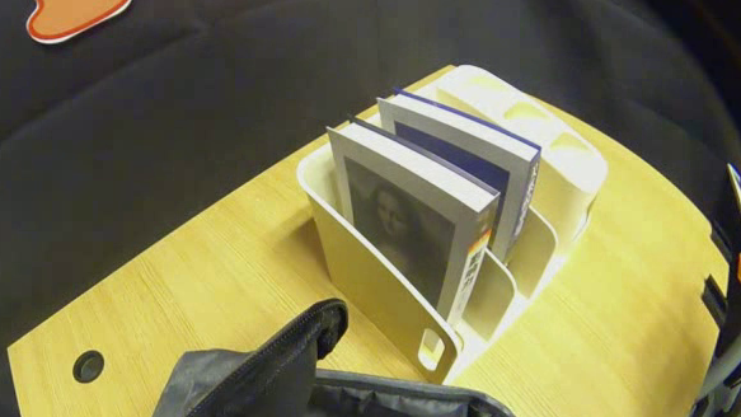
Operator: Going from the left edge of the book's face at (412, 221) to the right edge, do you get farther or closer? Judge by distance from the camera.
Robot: closer
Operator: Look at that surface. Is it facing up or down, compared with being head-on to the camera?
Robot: down
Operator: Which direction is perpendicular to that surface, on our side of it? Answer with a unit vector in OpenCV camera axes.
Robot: [-0.75, 0.47, -0.47]
